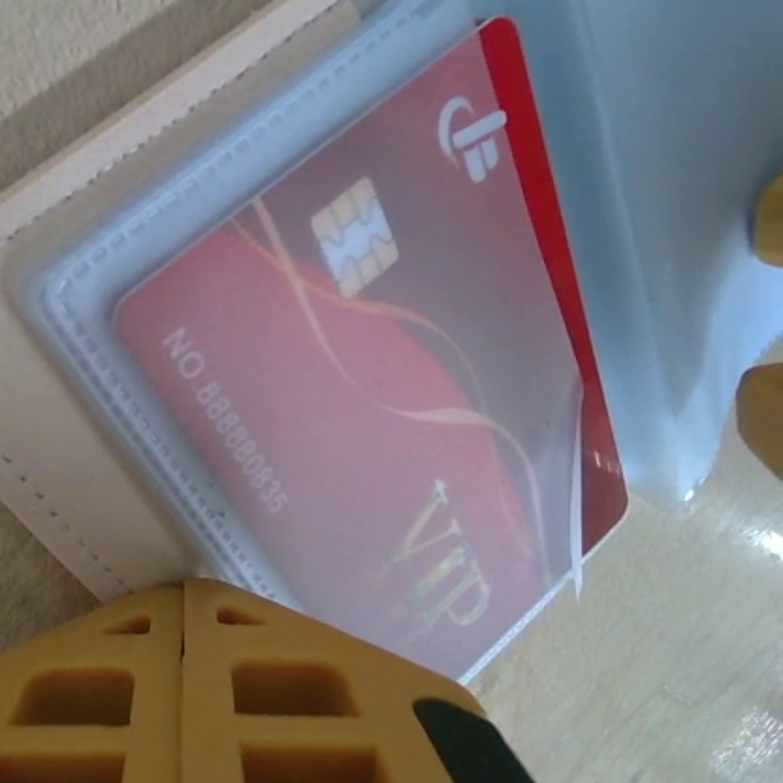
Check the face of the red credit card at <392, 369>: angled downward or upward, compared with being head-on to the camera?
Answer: down
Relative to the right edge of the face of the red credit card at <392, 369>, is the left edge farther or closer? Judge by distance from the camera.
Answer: closer
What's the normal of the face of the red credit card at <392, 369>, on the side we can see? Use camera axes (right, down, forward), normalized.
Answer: (0.66, 0.33, -0.68)
